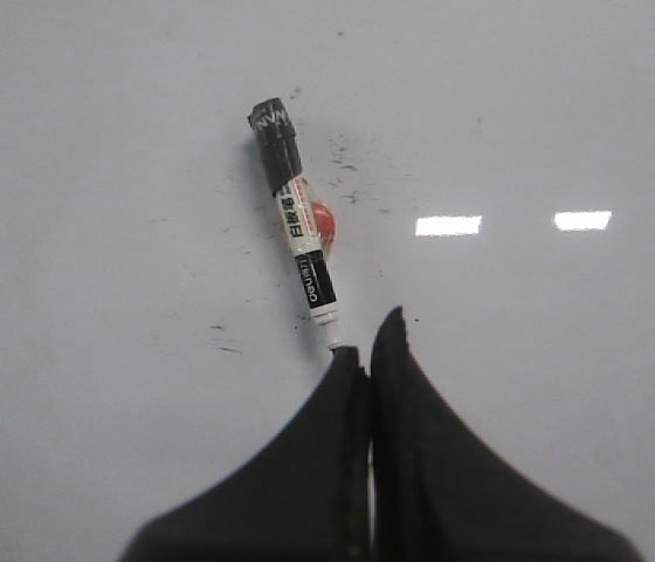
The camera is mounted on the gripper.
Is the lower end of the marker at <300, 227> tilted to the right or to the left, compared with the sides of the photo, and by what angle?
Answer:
to the right by 16°
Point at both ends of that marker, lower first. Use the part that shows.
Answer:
<335, 349> and <263, 100>
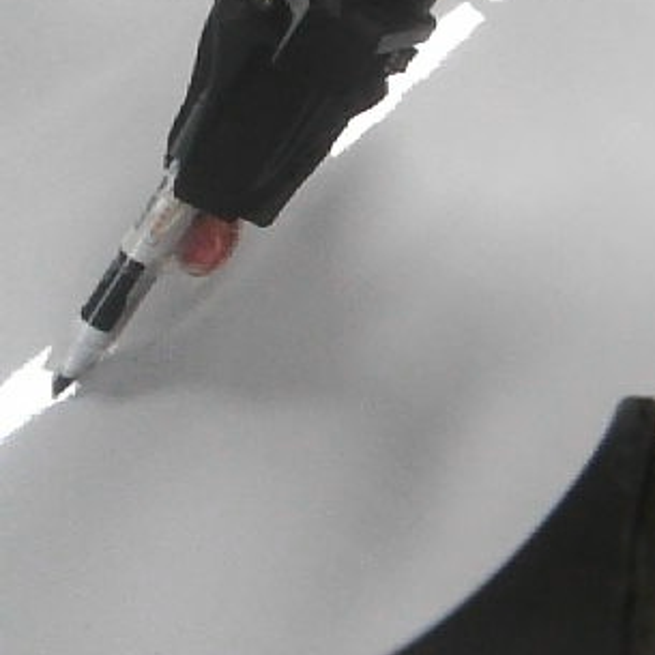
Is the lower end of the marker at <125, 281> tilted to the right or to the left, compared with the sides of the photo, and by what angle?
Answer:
to the left by 31°
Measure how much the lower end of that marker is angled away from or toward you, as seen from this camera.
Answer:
away from me by 32°
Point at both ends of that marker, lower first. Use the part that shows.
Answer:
<56, 396> and <191, 172>
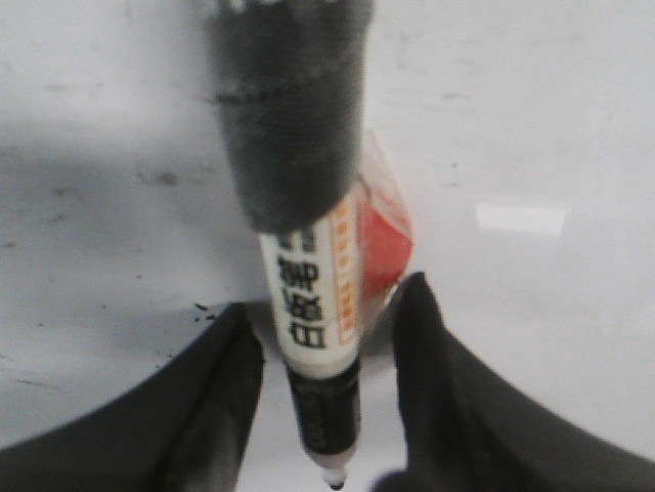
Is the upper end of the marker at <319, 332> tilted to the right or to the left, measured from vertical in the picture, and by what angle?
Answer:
to the left by 4°
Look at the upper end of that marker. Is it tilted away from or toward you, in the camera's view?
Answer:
toward me
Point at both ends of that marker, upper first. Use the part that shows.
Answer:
<310, 195> and <329, 490>
